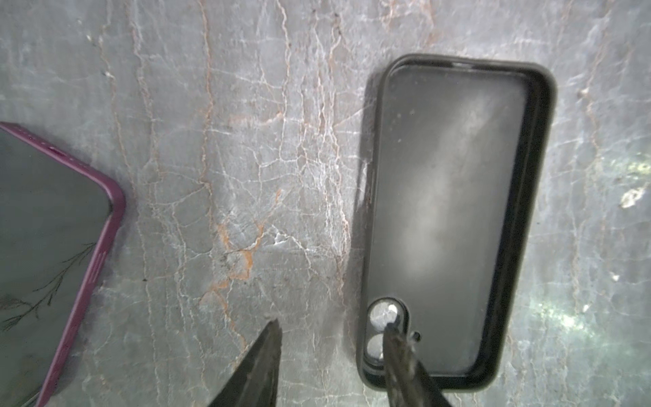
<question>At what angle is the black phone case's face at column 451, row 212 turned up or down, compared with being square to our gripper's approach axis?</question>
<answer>16° up.</answer>
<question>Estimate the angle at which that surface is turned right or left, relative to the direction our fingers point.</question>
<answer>2° left.</answer>
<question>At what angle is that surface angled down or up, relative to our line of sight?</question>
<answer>14° down.</answer>
